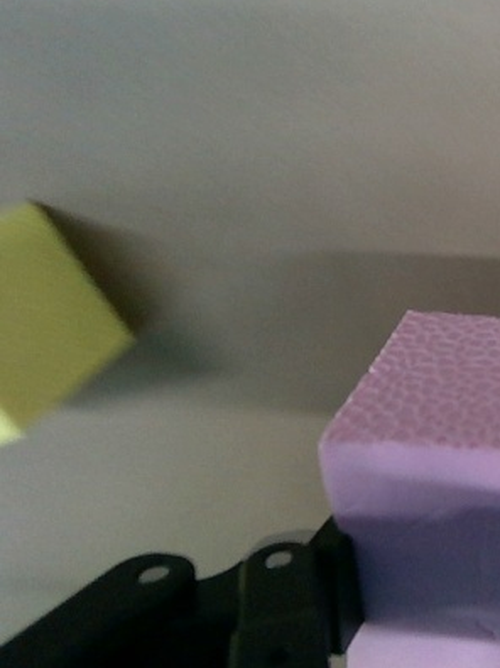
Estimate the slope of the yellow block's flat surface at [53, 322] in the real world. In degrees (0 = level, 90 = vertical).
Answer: 89 degrees
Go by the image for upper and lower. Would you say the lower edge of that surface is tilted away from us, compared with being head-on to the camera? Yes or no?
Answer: no
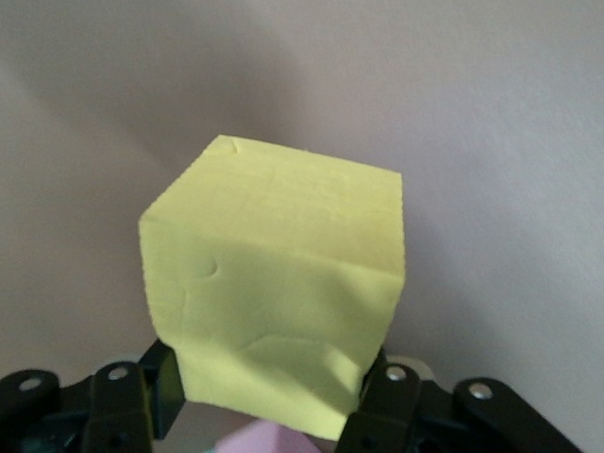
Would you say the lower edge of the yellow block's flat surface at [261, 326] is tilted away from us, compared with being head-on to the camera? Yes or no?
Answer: yes
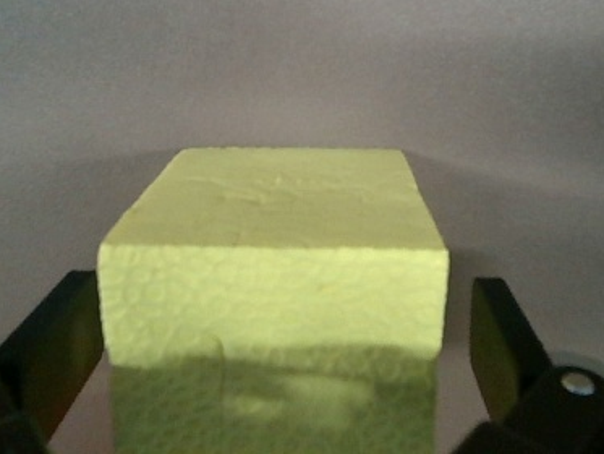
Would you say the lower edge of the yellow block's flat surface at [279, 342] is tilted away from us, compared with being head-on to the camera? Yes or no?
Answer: yes
